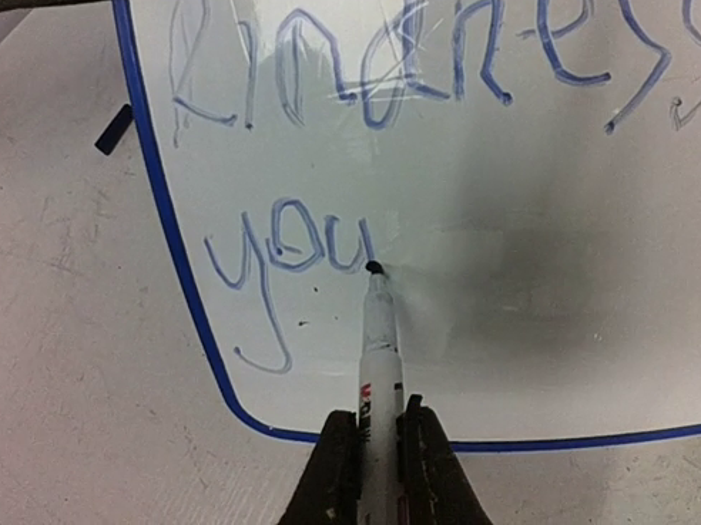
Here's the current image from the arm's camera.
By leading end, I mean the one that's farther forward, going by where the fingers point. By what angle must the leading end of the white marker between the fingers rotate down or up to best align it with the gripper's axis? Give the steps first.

Ends: upper (379, 262); lower (380, 524)
Axis, lower to upper (right, down, forward): [0.05, -0.50, 0.86]
Fingers: [0.05, -0.58, 0.81]
Result: Turn it up by 6°.

